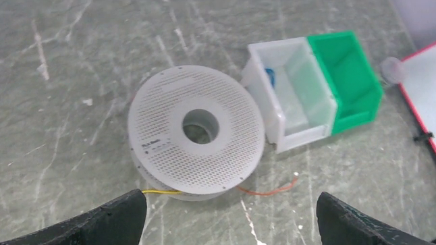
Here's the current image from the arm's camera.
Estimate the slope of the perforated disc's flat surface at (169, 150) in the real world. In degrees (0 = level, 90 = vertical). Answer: 0°
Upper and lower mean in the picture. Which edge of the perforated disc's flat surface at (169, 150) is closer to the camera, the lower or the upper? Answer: lower
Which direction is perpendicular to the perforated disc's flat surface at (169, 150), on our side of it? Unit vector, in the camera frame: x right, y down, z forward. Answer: (0.25, -0.39, -0.89)
